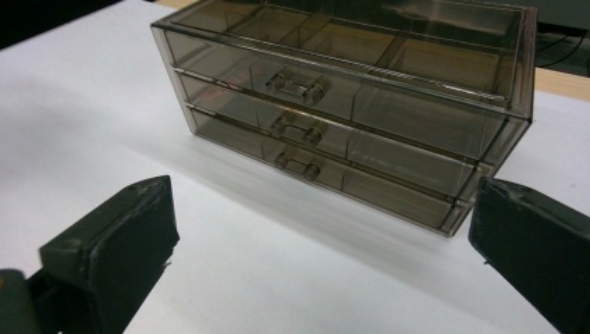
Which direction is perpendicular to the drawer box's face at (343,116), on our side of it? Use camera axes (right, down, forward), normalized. x=-0.49, y=0.65, z=-0.58
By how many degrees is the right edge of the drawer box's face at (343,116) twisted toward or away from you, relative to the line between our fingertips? 29 degrees toward
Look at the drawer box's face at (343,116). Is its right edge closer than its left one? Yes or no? yes
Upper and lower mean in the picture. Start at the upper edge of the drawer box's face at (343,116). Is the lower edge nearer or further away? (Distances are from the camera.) further away
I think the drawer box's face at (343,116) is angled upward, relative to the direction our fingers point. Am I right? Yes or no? no
